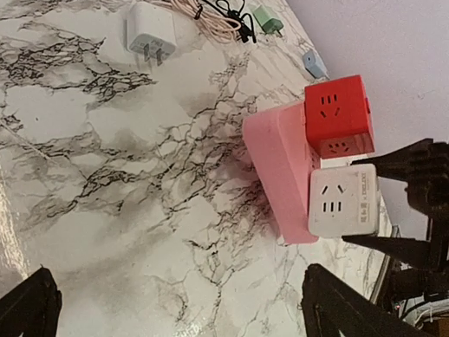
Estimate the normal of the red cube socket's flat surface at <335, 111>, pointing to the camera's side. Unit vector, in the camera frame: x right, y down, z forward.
x=-0.51, y=-0.34, z=-0.79
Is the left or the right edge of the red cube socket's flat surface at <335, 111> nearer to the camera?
Right
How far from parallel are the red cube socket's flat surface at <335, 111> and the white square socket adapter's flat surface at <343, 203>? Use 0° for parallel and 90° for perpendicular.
3°
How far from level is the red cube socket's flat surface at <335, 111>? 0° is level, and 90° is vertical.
75°
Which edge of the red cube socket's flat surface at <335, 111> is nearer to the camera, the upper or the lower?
Lower
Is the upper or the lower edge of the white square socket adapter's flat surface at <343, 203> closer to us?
Lower
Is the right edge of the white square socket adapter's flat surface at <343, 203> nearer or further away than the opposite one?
Nearer
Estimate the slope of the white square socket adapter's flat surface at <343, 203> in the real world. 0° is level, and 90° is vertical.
76°
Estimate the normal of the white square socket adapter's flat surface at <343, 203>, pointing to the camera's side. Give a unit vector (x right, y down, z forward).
x=-0.53, y=-0.30, z=-0.80
